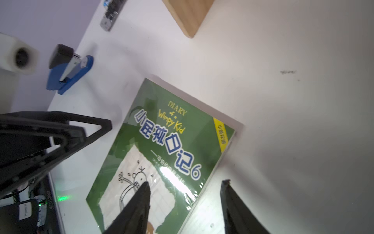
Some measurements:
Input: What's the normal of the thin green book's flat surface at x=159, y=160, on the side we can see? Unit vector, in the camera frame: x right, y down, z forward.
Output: [-0.46, -0.18, -0.87]
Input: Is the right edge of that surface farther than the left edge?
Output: no
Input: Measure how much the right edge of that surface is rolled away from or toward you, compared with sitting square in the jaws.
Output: 29 deg toward
